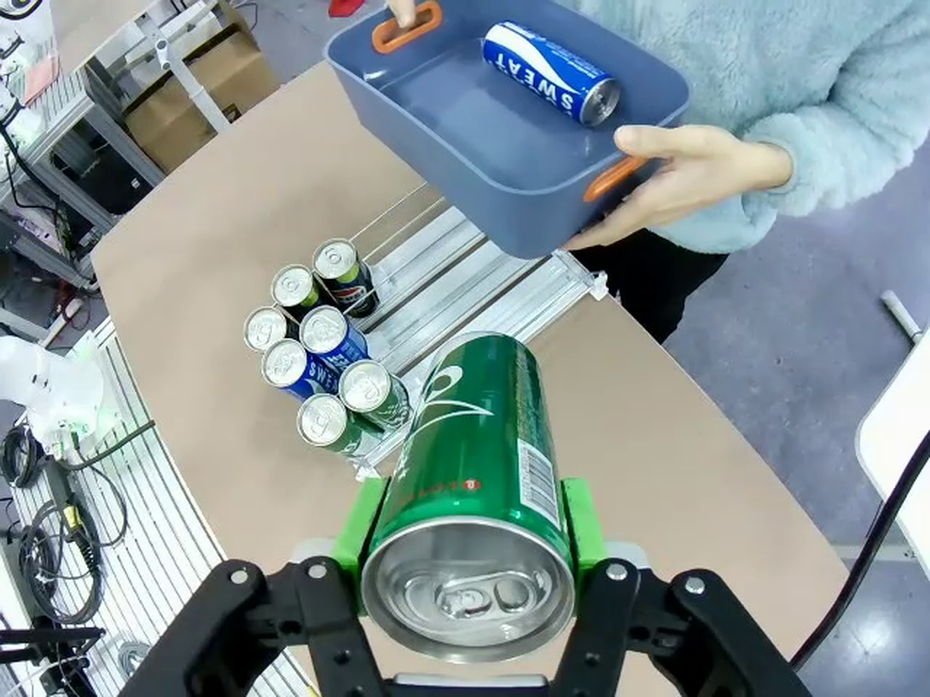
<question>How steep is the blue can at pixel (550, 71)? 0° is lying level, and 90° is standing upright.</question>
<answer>1 degree</answer>
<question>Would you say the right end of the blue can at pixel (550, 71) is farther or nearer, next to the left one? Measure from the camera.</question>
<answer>Nearer</answer>
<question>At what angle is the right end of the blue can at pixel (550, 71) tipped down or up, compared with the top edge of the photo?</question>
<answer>32 degrees down</answer>
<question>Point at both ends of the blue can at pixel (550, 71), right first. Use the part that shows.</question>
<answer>(612, 112) and (486, 34)</answer>
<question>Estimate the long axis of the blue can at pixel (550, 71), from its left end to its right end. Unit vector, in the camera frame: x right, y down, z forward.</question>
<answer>x=0.64, y=0.69, z=-0.32</answer>
